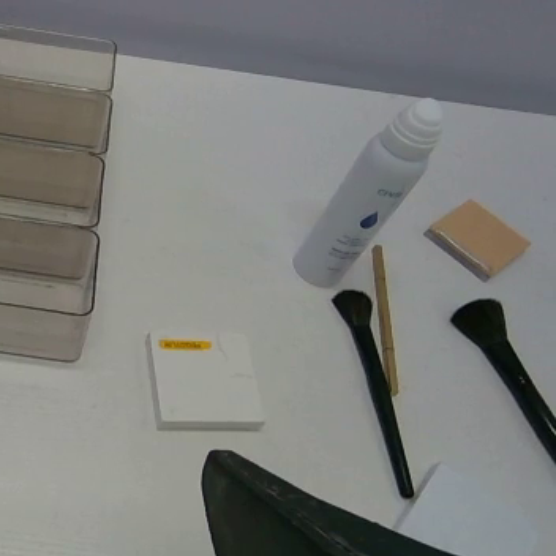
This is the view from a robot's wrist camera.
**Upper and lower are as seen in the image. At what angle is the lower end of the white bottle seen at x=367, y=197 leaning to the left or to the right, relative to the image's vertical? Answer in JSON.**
{"direction": "left", "degrees": 34}

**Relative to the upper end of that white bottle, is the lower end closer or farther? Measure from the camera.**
farther

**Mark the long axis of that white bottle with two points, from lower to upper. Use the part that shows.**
x=310, y=282 and x=433, y=99

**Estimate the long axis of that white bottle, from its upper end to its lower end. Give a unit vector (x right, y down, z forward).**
x=-0.37, y=0.66, z=0.66

